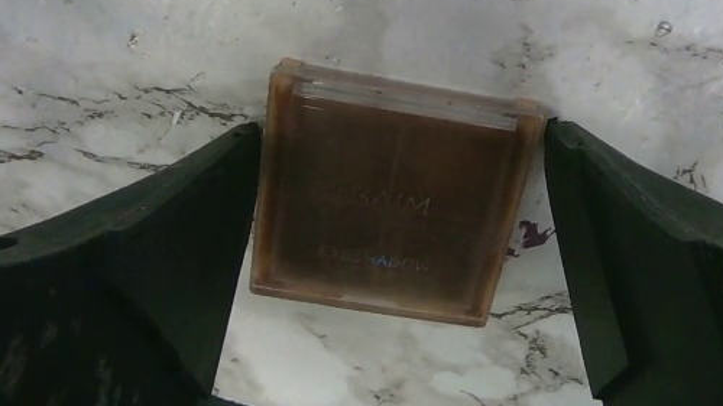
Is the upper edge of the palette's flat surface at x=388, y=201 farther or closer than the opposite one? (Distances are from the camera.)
closer
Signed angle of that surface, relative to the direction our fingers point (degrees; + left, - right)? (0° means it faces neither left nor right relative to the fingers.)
0
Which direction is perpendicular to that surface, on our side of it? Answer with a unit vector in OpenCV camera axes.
x=-0.12, y=0.52, z=-0.84
